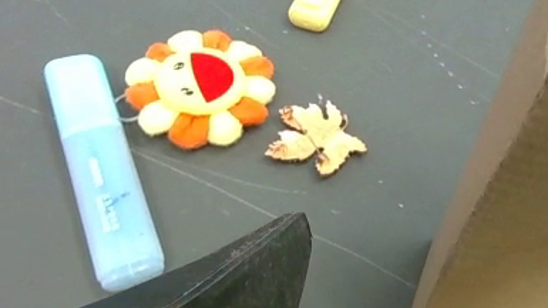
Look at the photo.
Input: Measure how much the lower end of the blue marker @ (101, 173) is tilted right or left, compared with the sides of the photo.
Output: right by 15 degrees
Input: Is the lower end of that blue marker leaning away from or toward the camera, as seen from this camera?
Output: toward
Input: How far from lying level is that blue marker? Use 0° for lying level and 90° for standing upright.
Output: 3 degrees
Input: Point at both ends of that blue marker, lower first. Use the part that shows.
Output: (132, 286) and (70, 56)
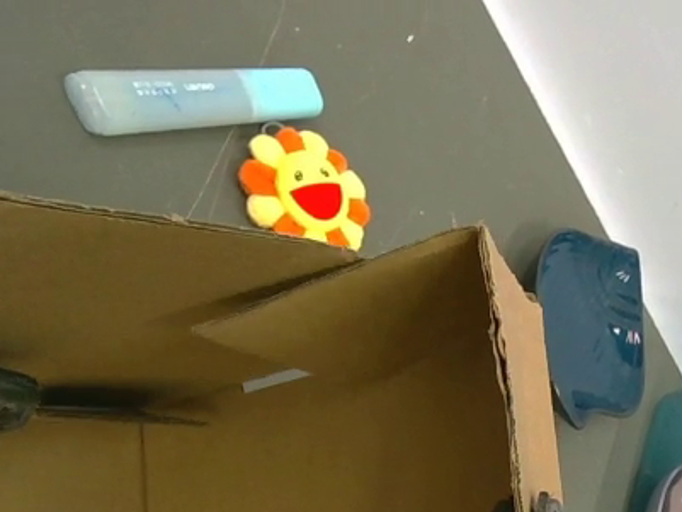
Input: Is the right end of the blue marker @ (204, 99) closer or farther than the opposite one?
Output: farther
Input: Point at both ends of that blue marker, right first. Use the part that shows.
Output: (321, 92) and (70, 106)
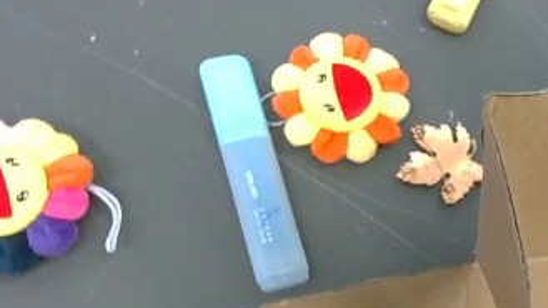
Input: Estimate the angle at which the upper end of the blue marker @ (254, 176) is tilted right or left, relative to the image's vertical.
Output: left by 16 degrees
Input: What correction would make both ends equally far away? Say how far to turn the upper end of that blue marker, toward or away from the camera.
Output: turn it toward the camera by 24 degrees
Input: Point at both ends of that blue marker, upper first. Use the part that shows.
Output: (220, 57) and (287, 287)
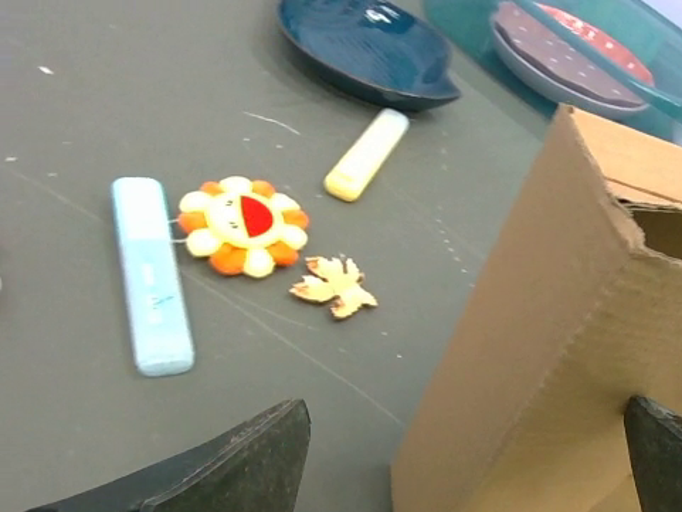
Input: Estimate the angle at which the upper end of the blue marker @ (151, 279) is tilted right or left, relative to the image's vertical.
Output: left by 10 degrees
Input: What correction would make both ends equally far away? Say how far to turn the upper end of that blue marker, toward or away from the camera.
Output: turn it toward the camera by 40 degrees
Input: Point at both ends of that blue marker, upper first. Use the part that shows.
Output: (133, 177) and (168, 375)
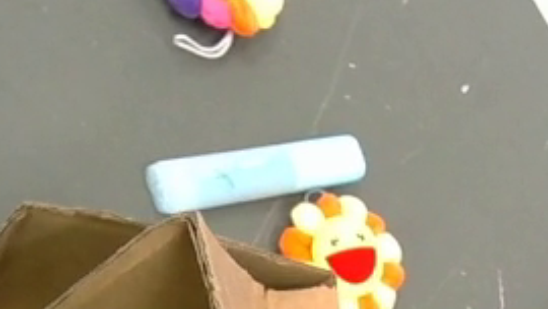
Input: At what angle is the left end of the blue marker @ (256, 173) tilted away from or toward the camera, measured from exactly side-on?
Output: toward by 35 degrees
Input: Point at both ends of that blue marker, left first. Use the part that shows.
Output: (148, 189) and (364, 158)
